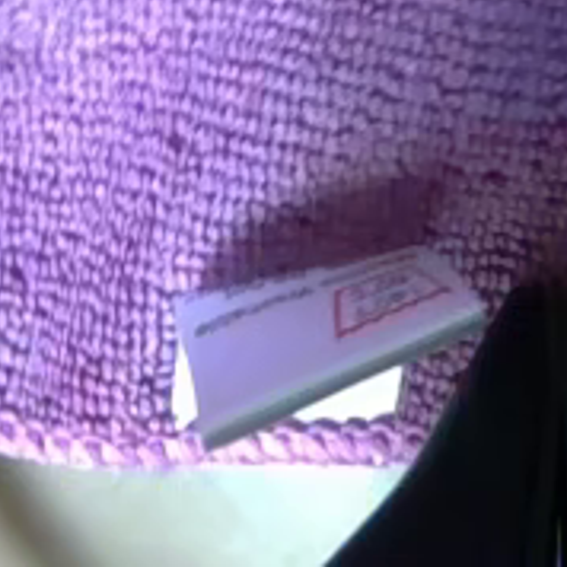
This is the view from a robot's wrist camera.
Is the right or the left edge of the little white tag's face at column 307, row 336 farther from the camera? The left edge
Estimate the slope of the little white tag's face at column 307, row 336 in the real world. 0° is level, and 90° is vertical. 50 degrees
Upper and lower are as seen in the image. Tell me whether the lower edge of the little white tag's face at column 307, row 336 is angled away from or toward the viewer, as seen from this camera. Toward the viewer
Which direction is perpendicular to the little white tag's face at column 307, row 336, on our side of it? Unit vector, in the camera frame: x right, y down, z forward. (-0.36, -0.37, -0.86)
